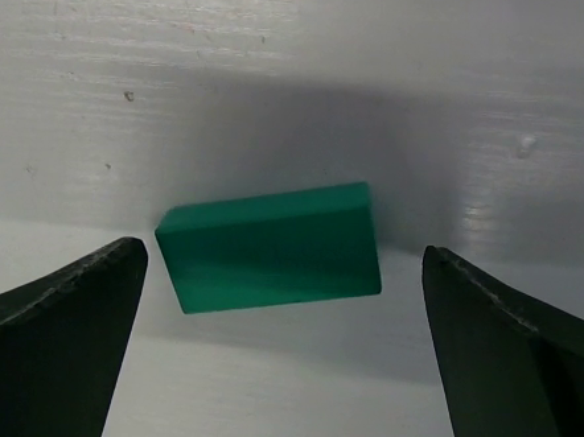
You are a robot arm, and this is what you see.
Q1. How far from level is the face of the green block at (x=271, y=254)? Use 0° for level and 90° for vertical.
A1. 3°

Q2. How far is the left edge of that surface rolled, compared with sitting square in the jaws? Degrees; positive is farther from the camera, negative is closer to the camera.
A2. 2

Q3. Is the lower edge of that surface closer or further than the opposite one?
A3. further

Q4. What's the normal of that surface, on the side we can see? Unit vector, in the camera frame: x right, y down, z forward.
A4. [-0.05, 0.43, -0.90]

